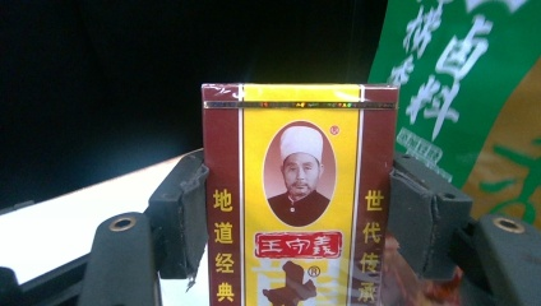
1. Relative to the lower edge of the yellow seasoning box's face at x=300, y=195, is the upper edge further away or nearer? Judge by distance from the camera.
Nearer
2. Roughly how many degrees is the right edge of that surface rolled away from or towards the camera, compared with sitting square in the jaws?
Towards by 1°
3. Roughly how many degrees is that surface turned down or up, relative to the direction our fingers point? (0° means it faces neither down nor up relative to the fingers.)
Up by 7°
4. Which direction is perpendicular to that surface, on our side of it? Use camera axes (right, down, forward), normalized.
[-0.02, 0.19, -0.98]
